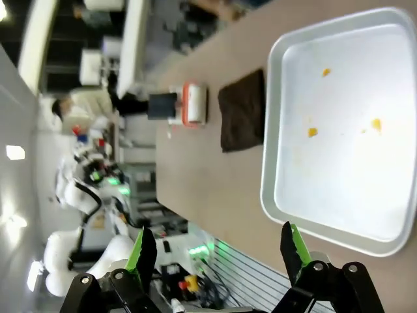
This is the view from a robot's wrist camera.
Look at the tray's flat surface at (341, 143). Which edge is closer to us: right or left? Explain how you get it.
Normal (right, down, forward): (-0.86, -0.01, -0.51)
Result: The right edge.

